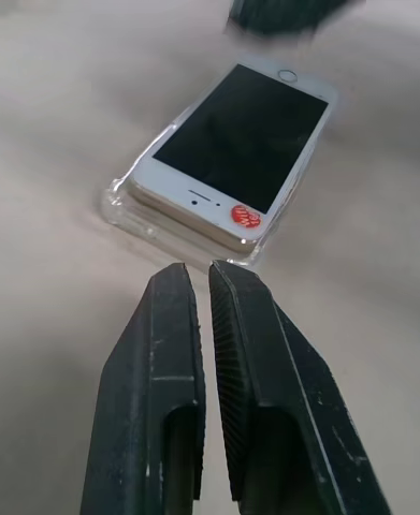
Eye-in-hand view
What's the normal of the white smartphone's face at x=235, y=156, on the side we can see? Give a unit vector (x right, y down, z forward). [0.28, -0.57, -0.77]
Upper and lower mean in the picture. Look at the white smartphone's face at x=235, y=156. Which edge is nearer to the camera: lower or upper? The lower edge.
